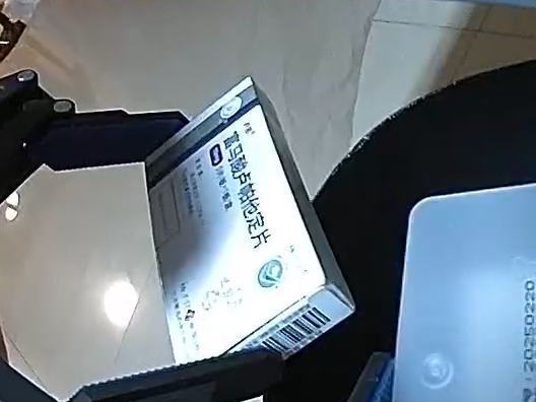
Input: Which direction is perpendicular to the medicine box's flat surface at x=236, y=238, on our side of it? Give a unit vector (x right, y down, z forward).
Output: (-0.56, -0.50, -0.66)
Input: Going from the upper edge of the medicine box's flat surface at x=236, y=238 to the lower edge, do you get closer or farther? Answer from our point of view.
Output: Closer.
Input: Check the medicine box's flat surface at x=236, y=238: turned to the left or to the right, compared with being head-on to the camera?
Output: Left.
